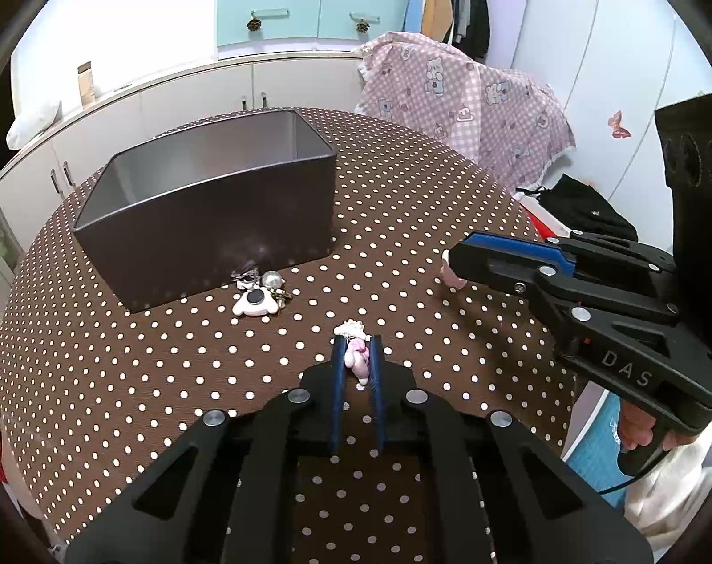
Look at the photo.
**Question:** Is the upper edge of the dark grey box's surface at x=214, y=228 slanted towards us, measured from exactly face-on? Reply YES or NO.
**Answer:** YES

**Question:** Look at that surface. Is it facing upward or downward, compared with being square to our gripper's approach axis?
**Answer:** Down.

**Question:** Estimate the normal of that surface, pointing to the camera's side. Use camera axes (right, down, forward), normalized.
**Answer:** (0.43, 0.73, -0.53)

